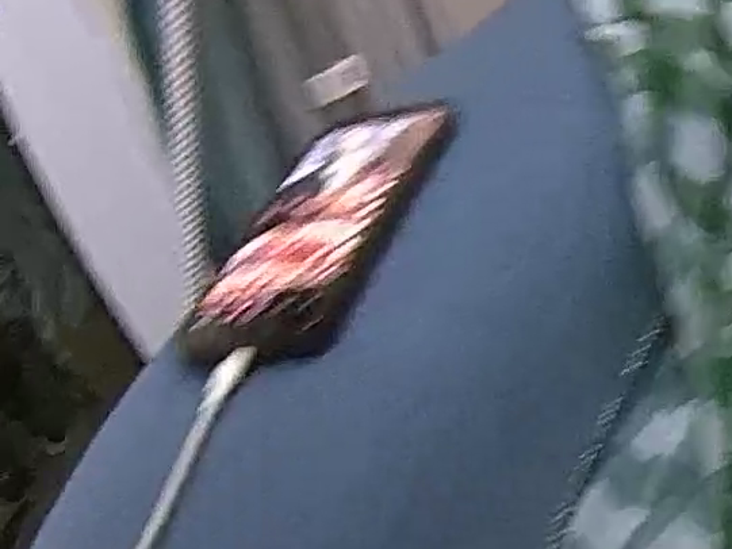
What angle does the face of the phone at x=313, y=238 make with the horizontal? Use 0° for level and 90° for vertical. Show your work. Normal (right, down, forward): (-0.35, -0.79, -0.50)
Up: (-0.48, -0.77, -0.41)
Result: 9°.
